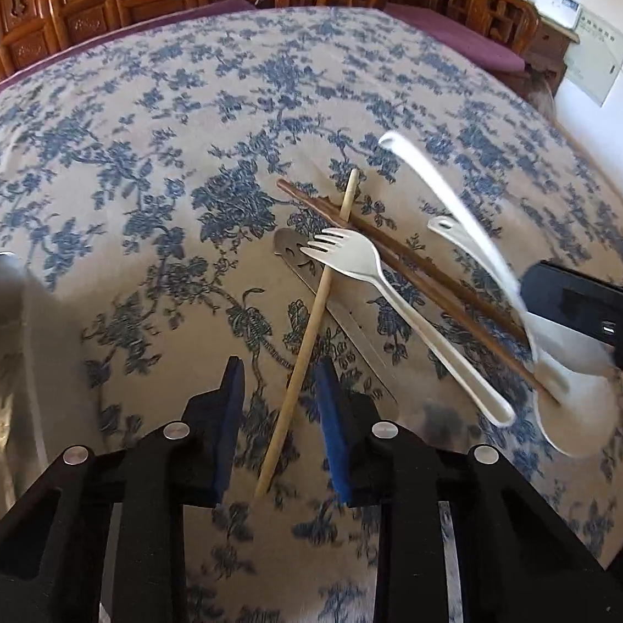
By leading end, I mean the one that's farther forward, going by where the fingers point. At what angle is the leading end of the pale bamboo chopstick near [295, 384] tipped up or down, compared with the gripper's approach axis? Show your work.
Ends: upper [329, 267]; lower [257, 498]
Axis, lower to upper (right, down, forward): x=0.26, y=-0.88, z=0.40
Fingers: x=-0.10, y=-0.35, z=0.93
Result: up by 47 degrees
